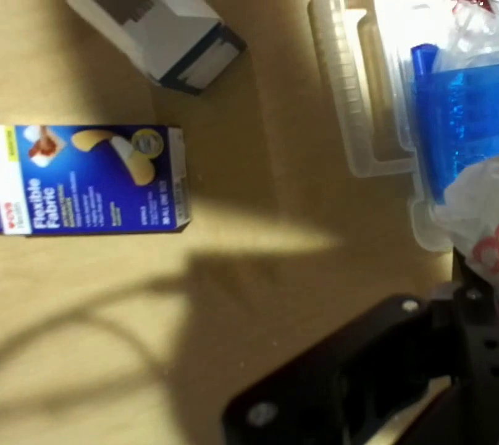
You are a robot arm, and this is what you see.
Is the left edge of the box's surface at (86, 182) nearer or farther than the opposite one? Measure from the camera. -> farther
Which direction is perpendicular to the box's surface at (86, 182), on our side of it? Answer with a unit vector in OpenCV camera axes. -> [-0.18, 0.18, -0.97]
